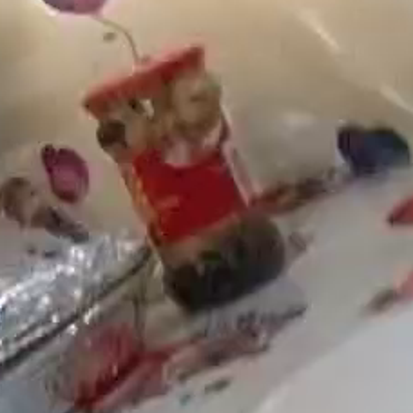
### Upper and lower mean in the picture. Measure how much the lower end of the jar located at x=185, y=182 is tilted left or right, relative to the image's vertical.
22 degrees right.

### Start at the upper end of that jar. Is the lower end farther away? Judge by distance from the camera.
Yep.

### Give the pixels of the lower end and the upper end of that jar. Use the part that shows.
x=233, y=300 and x=139, y=64

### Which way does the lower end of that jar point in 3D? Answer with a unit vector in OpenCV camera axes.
[0.38, 0.90, 0.19]

